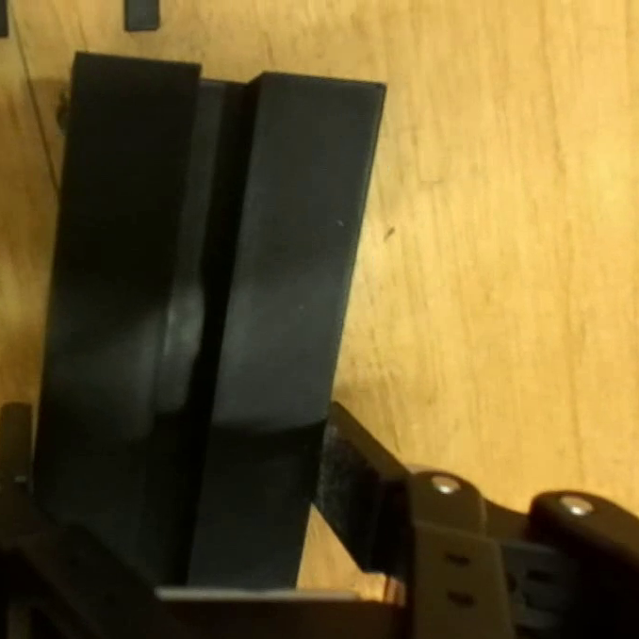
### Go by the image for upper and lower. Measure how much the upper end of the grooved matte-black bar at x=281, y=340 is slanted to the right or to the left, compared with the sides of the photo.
10° right.

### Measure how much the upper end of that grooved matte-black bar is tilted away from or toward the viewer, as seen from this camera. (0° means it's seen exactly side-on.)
11° toward.

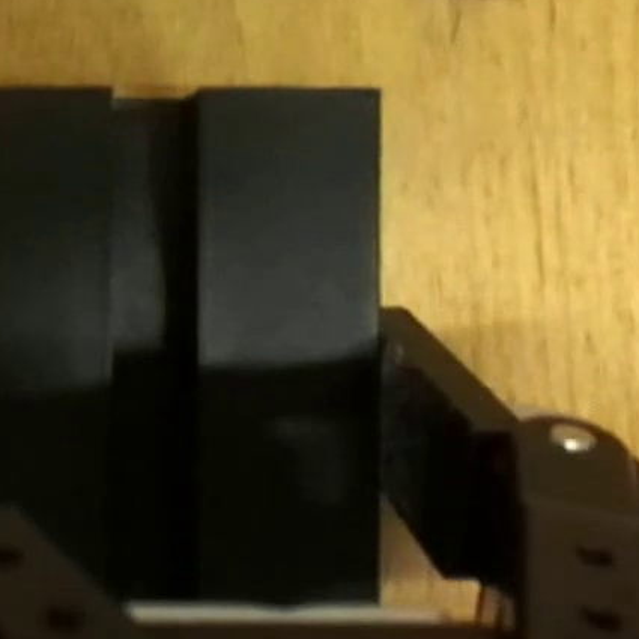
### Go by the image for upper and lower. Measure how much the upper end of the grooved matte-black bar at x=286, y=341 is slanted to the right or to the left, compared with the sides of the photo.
2° right.

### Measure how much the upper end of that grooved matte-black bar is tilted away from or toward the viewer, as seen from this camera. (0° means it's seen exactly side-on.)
6° toward.

